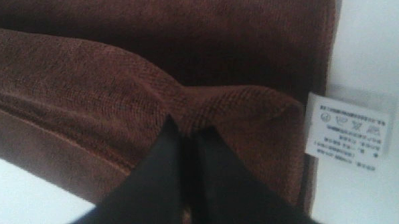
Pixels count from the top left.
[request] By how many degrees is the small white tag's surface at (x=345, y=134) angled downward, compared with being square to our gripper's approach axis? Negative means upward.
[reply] -19
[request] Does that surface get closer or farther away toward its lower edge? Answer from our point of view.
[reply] farther away
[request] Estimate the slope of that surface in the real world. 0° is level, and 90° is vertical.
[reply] 1°
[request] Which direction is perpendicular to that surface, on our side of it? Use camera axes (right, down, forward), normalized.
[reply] [-0.47, 0.17, -0.86]
